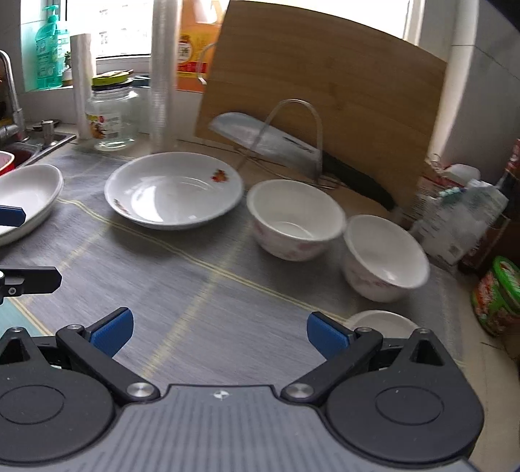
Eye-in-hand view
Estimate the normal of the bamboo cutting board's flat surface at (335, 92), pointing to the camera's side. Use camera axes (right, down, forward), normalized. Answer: x=-0.23, y=0.31, z=-0.92
